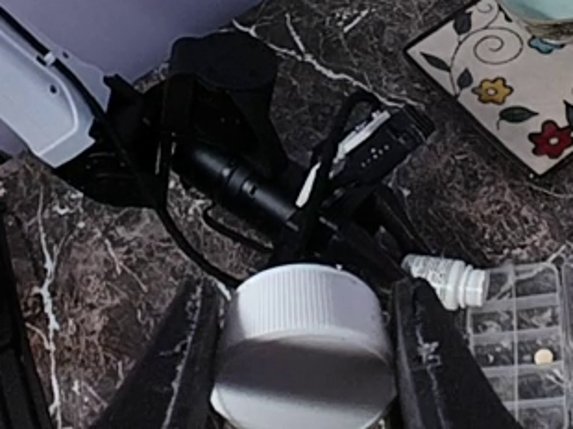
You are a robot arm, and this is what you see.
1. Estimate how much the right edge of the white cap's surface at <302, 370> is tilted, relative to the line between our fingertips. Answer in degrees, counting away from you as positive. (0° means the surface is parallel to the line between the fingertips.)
2
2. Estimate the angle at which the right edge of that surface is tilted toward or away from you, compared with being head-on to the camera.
Away by 2°
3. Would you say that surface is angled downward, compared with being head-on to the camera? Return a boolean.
True
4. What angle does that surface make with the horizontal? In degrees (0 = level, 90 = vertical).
71°
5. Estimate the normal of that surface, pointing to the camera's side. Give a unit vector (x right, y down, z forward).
[0.00, 0.58, -0.81]
